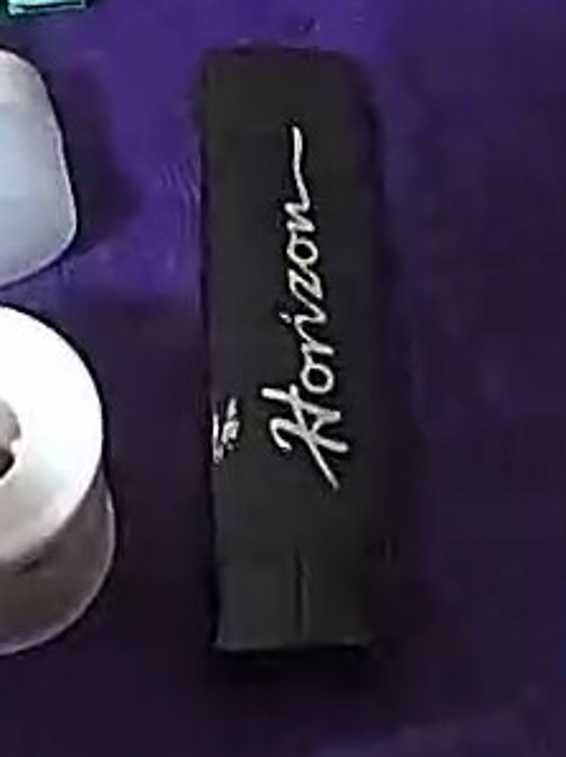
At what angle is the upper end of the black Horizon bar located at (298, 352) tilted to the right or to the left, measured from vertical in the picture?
3° left

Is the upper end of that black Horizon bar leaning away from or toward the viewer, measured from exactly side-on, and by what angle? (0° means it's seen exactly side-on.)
27° away

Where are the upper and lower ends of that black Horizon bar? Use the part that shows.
(283, 45) and (310, 660)

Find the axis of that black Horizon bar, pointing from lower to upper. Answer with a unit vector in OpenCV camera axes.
(-0.04, -0.91, 0.42)

